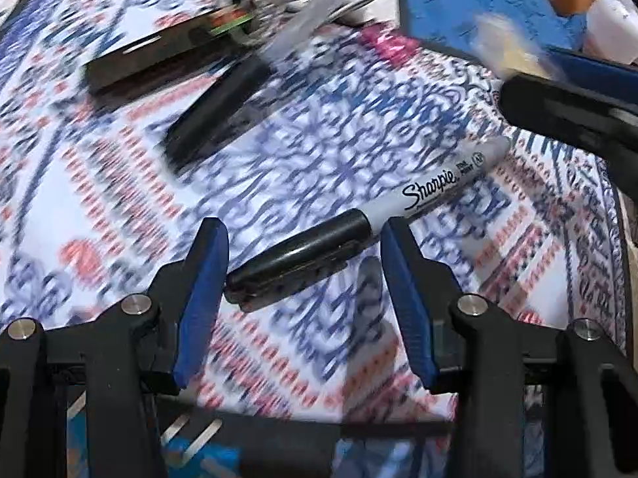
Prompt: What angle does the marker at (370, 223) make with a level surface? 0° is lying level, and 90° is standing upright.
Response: 1 deg.

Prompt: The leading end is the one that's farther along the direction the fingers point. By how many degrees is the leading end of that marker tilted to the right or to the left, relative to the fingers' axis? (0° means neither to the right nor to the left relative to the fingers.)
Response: To the right by 62 deg.

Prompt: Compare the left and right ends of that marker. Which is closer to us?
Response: The left end.

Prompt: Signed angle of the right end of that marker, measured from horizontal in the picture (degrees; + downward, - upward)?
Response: -29

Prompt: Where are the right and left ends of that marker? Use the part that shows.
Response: (508, 138) and (224, 297)

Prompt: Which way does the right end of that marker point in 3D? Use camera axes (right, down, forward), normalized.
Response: (0.84, -0.44, 0.31)

